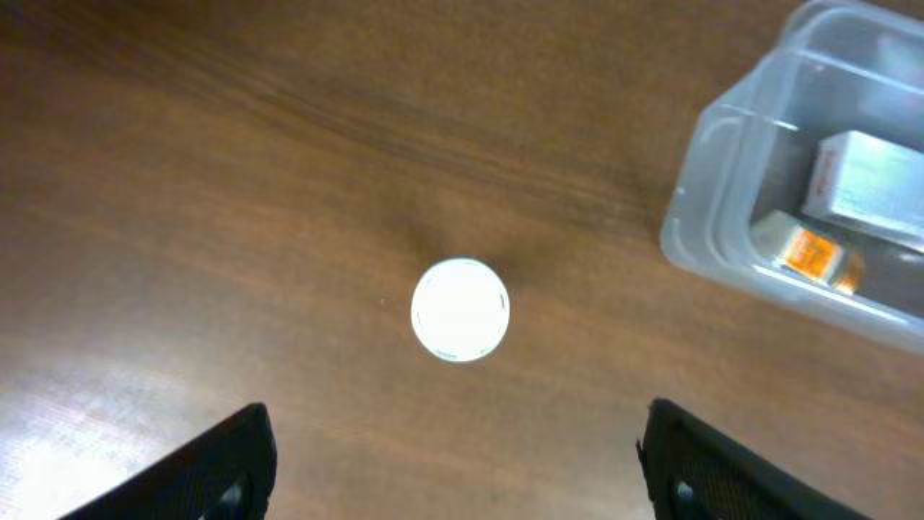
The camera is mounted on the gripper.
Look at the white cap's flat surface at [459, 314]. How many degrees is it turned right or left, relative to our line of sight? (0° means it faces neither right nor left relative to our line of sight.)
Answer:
right by 2 deg
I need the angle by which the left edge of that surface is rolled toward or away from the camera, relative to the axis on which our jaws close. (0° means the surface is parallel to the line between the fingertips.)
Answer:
toward by 2 deg
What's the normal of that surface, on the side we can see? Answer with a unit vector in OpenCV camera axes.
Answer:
(0.05, -0.12, -0.99)
